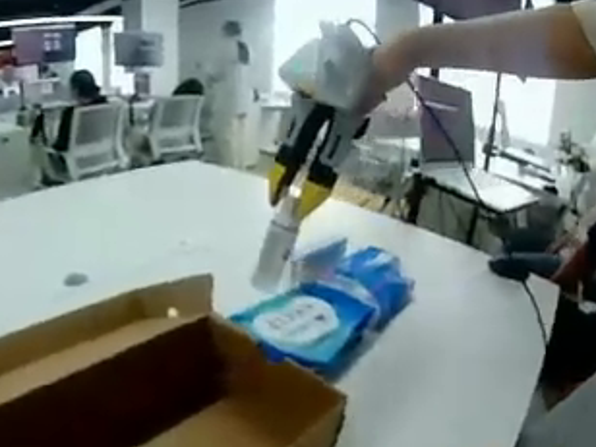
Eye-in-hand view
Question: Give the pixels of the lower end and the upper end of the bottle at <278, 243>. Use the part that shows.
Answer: <263, 291> and <293, 195>

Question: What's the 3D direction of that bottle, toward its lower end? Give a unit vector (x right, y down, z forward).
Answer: (-0.29, 0.92, 0.26)

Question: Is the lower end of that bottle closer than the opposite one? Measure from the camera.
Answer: no

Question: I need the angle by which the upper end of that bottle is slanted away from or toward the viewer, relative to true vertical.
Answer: 4° away

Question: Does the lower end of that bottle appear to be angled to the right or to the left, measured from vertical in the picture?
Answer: left

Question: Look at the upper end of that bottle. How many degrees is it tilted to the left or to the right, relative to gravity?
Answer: 11° right

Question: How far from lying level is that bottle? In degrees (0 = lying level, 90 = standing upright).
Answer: 78°

